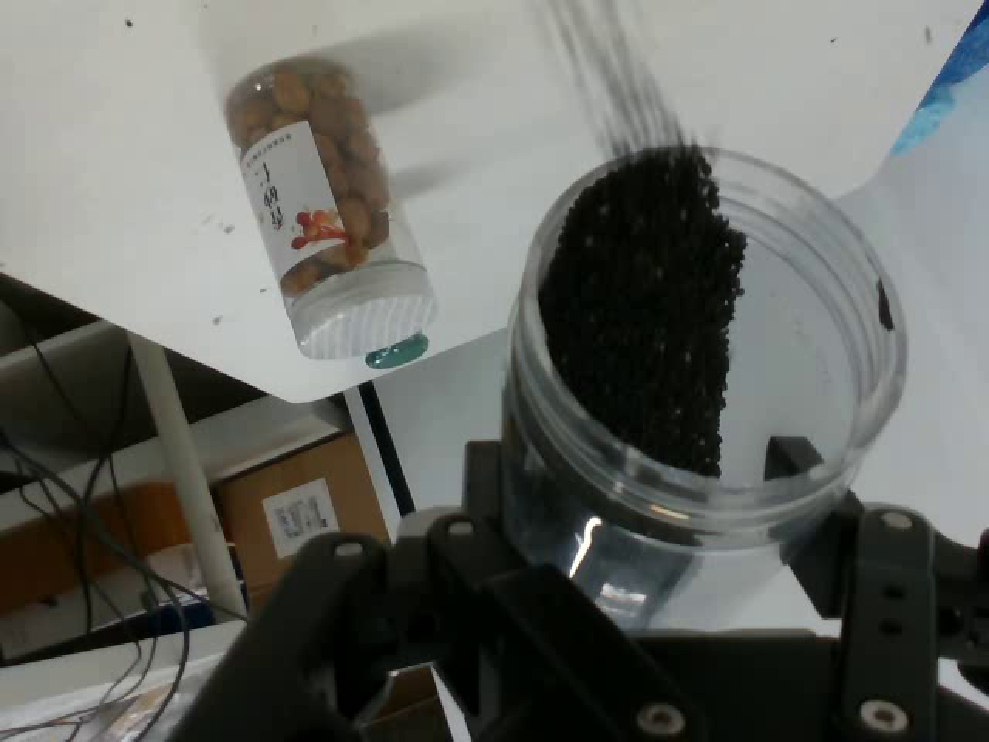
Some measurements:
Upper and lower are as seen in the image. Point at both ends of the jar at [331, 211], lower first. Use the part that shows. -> [374, 350] and [285, 60]
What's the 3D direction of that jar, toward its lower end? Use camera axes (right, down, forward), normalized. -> (0.31, 0.92, -0.23)
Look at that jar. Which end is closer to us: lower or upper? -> lower
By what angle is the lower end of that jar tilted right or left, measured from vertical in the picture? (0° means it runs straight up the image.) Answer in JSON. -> {"direction": "right", "degrees": 17}
